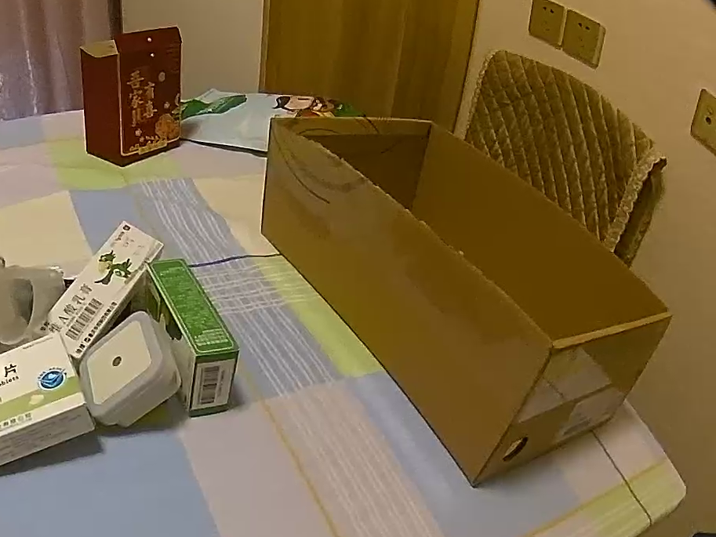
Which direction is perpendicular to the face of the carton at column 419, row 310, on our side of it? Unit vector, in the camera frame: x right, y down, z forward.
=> x=-0.79, y=0.15, z=-0.60
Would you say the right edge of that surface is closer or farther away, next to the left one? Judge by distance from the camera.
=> closer
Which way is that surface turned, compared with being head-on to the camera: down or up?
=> down
